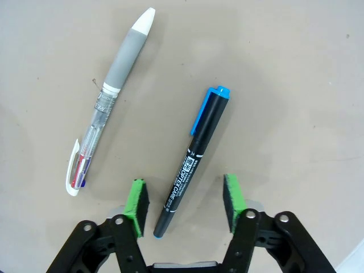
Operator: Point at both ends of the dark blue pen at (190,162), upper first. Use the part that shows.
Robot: (222,86) and (157,237)
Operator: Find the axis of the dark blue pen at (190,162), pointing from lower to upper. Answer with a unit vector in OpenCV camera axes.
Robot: [0.34, -0.88, -0.33]
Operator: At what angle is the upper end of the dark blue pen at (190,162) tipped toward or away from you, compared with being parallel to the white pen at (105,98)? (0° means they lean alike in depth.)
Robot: Toward by 3 degrees.
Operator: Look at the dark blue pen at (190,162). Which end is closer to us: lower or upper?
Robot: Upper.
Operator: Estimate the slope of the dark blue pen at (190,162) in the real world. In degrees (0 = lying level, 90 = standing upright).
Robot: 0 degrees.
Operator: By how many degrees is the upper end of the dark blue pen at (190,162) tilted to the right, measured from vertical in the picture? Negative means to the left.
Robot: 23
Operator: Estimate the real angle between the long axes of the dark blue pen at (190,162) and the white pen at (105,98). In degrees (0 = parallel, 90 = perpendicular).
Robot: 10 degrees.
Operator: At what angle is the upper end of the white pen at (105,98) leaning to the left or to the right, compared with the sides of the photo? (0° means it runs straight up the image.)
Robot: Right by 24 degrees.
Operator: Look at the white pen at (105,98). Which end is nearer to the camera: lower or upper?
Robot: Upper.
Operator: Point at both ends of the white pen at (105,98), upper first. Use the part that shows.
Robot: (153,8) and (71,195)
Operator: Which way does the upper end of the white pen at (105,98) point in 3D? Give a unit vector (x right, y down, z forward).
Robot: [0.50, -0.81, -0.30]
